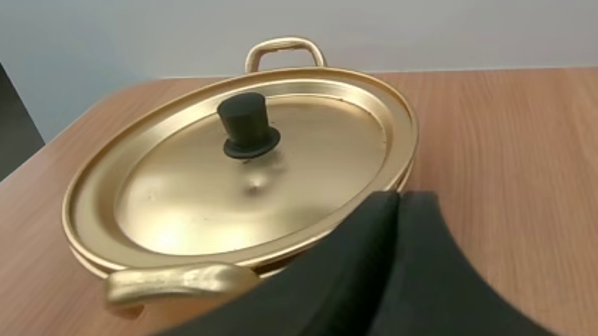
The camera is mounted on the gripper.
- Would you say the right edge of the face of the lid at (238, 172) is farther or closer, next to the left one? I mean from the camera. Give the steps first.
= Normal (right, down, forward): [-0.19, -0.80, -0.57]
Result: Closer
